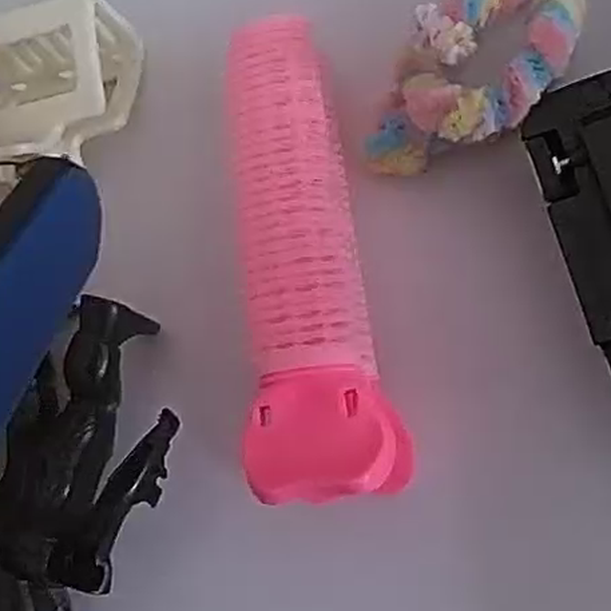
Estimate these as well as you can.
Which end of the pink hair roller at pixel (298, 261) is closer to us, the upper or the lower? the lower end
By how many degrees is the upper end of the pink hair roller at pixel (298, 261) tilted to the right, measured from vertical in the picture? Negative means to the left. -8
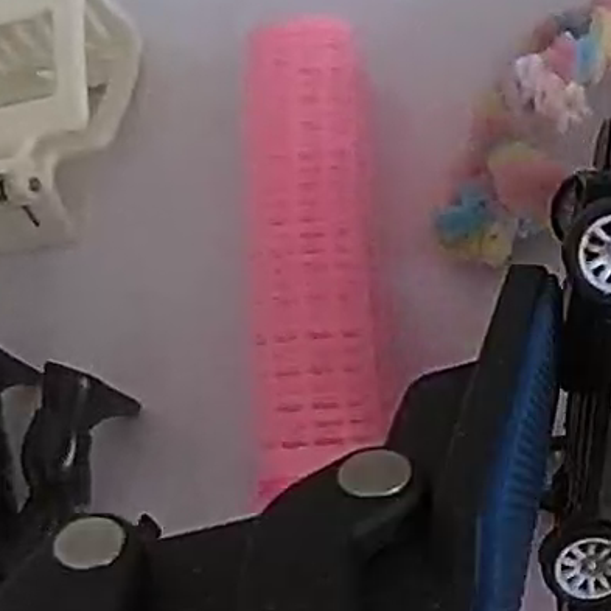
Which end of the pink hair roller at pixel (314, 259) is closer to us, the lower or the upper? the lower end
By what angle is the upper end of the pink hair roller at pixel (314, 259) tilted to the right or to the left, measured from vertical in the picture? 3° to the left
